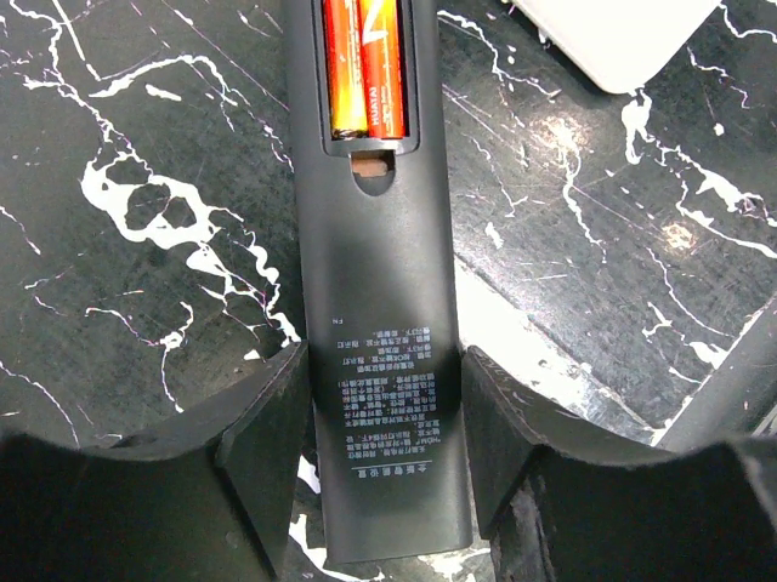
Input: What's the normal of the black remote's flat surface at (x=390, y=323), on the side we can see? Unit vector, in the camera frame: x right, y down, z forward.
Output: (0.07, 0.03, -1.00)
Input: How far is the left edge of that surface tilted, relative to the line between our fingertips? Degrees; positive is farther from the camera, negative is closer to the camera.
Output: -4
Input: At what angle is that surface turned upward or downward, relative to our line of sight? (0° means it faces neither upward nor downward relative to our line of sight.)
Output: Downward by 6°.
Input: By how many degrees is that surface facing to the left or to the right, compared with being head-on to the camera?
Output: To the right by 4°.
